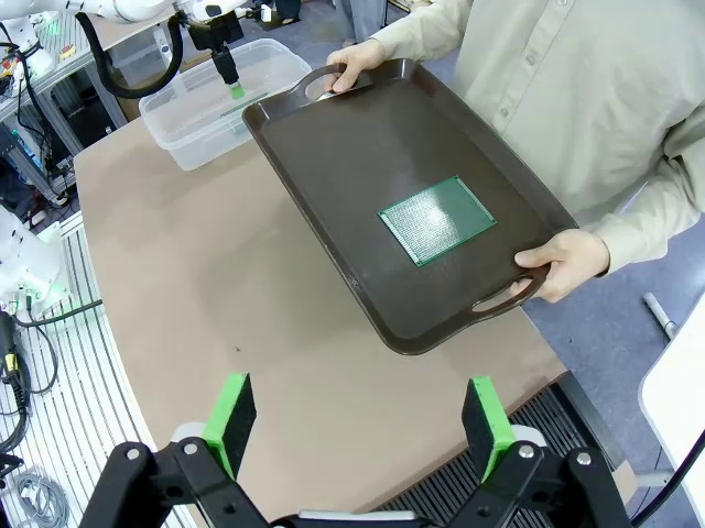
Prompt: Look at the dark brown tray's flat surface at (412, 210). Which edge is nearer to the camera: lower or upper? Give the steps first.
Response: Normal (right, down, forward): [0.04, -0.47, -0.88]
Result: lower

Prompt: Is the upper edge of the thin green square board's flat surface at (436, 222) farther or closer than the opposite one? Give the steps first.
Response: Normal (right, down, forward): [0.04, -0.47, -0.88]
Result: farther

